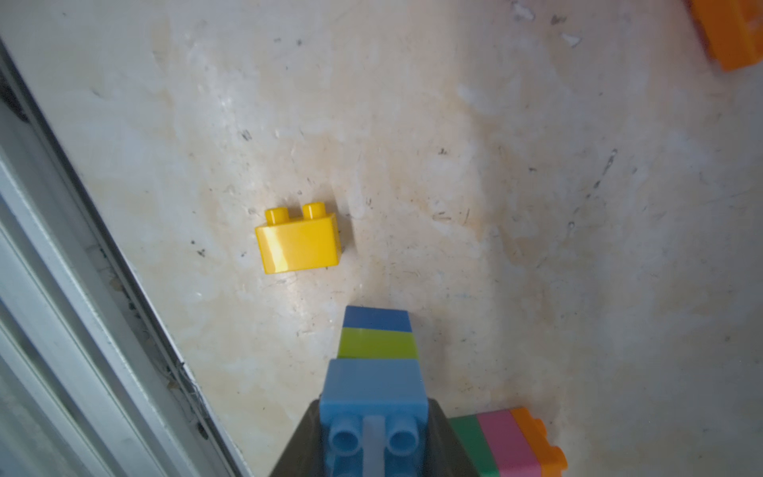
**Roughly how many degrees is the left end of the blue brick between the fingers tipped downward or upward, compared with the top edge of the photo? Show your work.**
Ends: left [344, 316]; right [412, 322]
Result: 5 degrees up

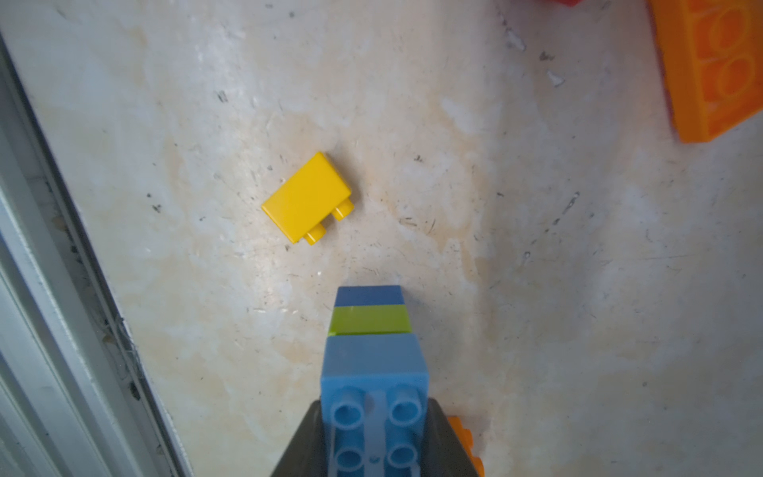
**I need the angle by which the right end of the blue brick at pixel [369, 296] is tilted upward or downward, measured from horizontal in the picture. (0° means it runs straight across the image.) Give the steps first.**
Ends: right [403, 294]; left [334, 297]
Result: 2 degrees up

